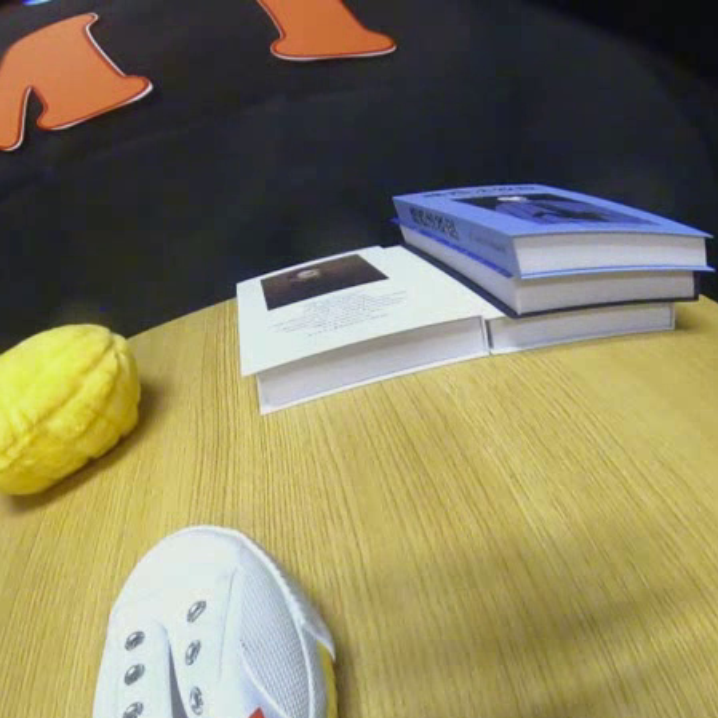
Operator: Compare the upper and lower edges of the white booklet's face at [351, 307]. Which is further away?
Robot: Upper.
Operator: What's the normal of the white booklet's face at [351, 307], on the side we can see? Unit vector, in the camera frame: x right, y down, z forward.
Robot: [-0.27, -0.84, -0.47]
